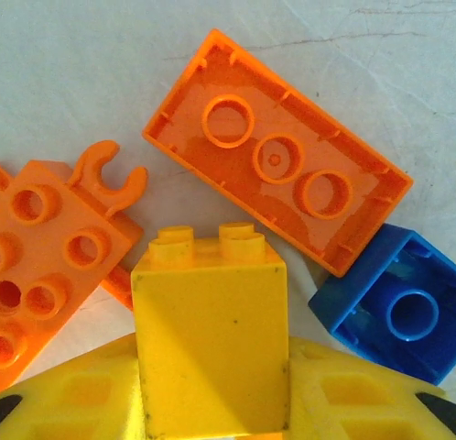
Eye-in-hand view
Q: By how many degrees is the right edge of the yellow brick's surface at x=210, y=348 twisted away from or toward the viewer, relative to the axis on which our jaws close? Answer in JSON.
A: {"direction": "away", "degrees": 2}
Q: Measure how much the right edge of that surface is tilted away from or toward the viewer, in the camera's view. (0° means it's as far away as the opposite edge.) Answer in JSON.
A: {"direction": "away", "degrees": 2}
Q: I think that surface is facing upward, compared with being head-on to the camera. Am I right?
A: No.
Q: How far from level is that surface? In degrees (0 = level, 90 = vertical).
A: 2°.
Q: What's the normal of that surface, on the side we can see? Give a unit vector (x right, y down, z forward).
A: (0.07, 0.08, -0.99)
